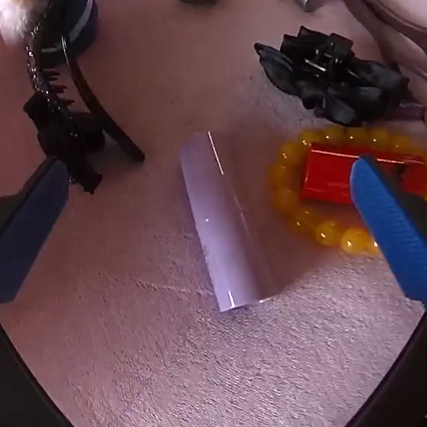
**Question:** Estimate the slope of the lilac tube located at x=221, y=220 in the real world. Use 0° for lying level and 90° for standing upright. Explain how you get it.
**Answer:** Ends: upper x=193, y=134; lower x=251, y=305
Axis, lower to upper (right, down, forward): (-0.29, -0.91, 0.29)
Up: (-0.06, -0.23, -0.97)
Result: 3 degrees

